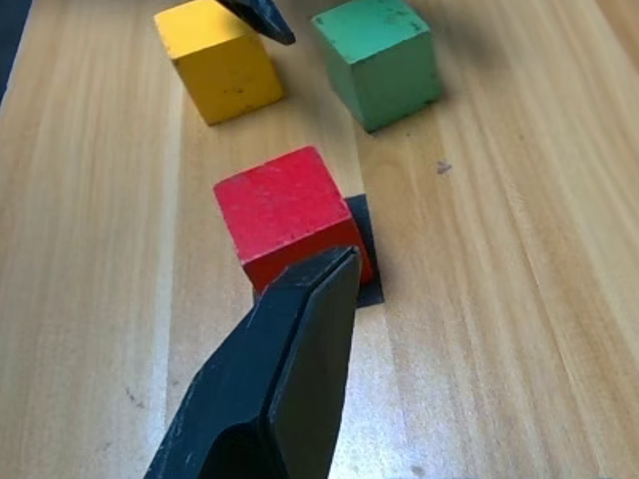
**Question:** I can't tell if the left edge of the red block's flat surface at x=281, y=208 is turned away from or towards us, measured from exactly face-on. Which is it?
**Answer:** Away.

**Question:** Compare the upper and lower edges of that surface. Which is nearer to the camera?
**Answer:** Lower.

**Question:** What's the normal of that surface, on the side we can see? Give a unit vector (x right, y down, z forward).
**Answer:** [-0.22, -0.59, -0.78]

